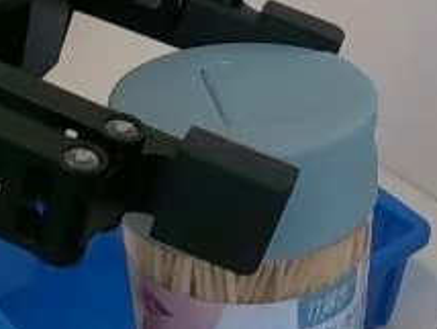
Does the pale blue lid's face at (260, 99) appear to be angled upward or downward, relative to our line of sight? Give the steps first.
Normal (right, down, forward): [-0.04, -0.85, -0.53]
Result: Upward
